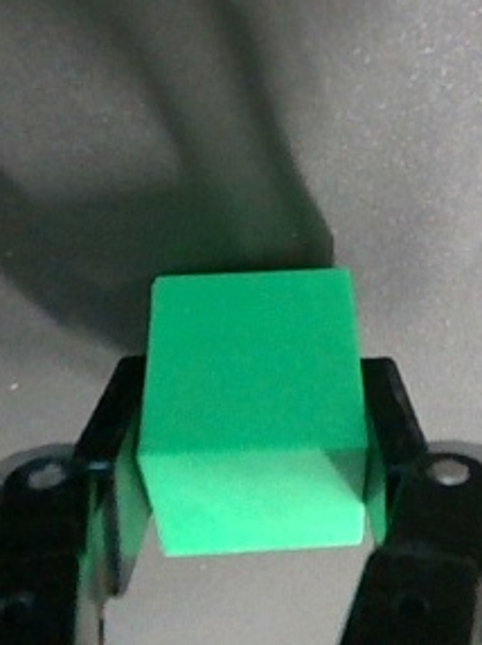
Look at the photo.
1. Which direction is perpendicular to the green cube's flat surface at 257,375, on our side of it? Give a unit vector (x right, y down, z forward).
x=-0.03, y=-0.50, z=-0.87
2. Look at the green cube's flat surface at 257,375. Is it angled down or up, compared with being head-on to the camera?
up
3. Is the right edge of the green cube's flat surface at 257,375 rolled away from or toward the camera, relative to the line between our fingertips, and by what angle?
3 degrees away
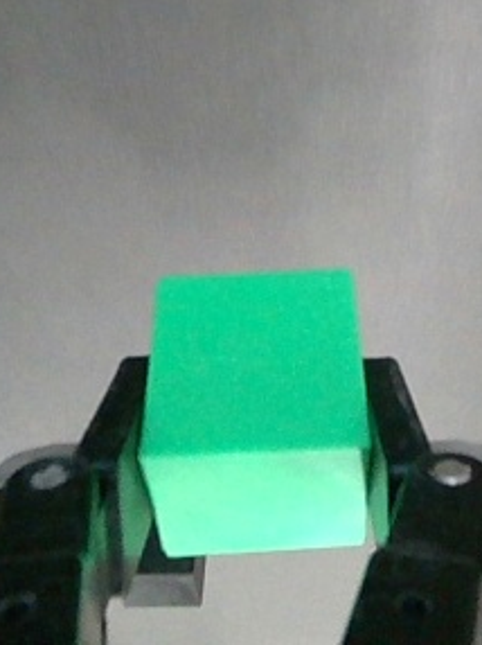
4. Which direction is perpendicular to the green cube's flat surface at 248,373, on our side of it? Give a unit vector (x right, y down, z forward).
x=-0.10, y=-0.59, z=-0.80
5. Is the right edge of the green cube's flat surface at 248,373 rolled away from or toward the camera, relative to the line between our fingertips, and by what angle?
1 degree toward
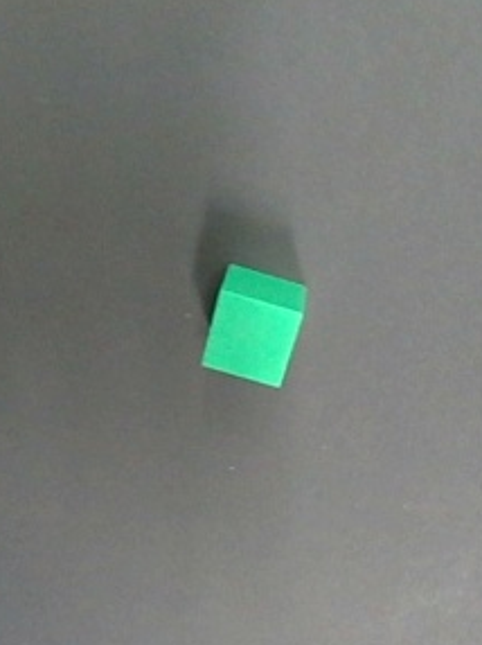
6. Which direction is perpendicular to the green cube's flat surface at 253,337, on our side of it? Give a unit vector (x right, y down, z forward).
x=-0.12, y=0.32, z=-0.94
